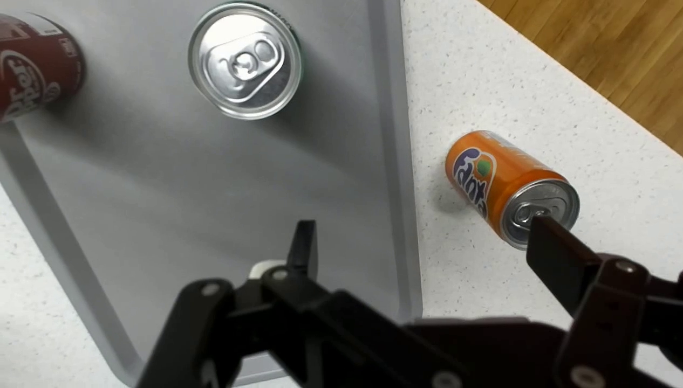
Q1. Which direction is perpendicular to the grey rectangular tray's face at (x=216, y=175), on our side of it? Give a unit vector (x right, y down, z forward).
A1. [0.11, 0.43, -0.89]

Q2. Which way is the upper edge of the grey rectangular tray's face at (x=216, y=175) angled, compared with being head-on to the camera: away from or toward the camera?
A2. Toward.

